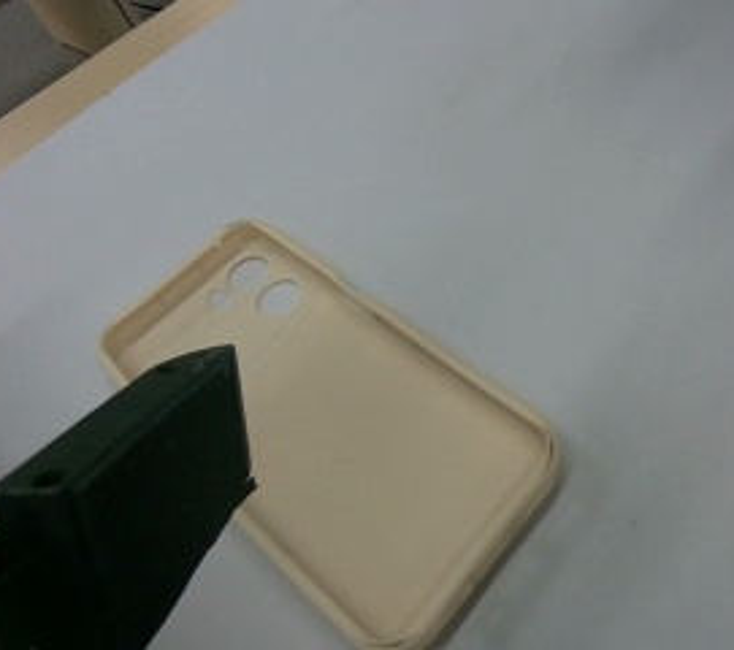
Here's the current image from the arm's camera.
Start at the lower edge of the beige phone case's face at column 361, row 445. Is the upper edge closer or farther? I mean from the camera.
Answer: farther
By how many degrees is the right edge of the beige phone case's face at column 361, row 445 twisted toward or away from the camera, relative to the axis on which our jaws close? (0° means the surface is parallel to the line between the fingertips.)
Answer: toward the camera by 8°
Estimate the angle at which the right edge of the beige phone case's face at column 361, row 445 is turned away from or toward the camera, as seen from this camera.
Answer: toward the camera by 18°
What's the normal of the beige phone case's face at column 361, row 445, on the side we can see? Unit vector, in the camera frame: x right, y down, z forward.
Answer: x=-0.28, y=-0.55, z=-0.79
